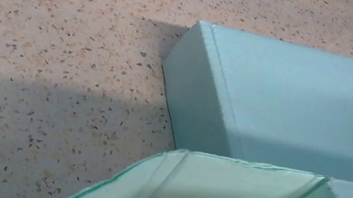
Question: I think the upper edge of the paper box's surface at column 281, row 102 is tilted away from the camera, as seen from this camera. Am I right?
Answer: Yes.

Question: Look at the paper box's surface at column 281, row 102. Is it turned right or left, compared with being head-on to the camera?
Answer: Right.

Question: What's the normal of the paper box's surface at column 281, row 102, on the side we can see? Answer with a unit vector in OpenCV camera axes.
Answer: [0.54, -0.48, -0.69]

